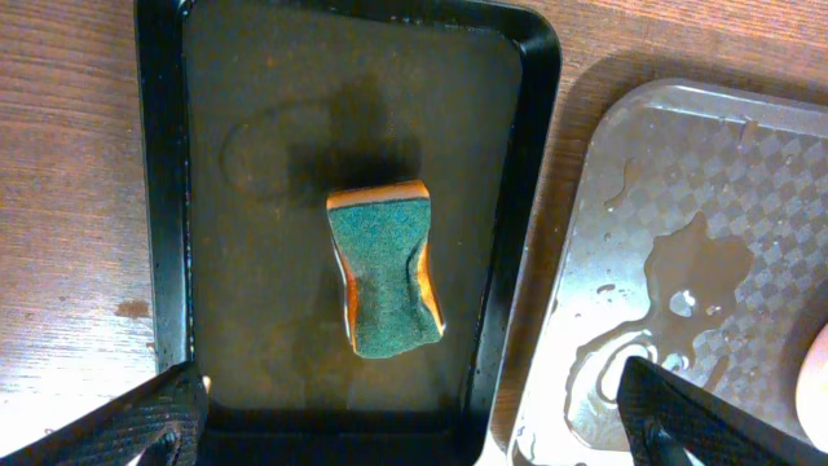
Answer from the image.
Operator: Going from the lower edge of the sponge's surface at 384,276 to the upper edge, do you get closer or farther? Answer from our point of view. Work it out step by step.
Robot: Normal (right, down, forward): [0.17, 0.29, -0.94]
Result: Closer
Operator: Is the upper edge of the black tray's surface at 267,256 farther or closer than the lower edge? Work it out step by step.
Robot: Normal (right, down, forward): [0.13, 0.28, -0.95]
Result: Closer
